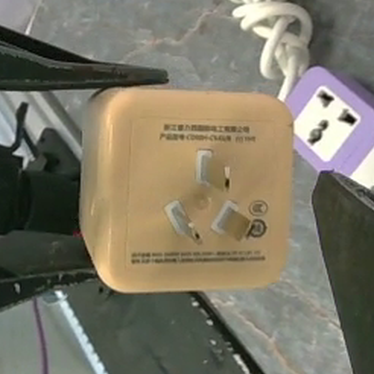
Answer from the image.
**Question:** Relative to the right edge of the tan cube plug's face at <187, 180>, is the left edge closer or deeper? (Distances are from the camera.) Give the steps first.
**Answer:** Normal (right, down, forward): x=0.23, y=0.17, z=-0.96
Result: Closer

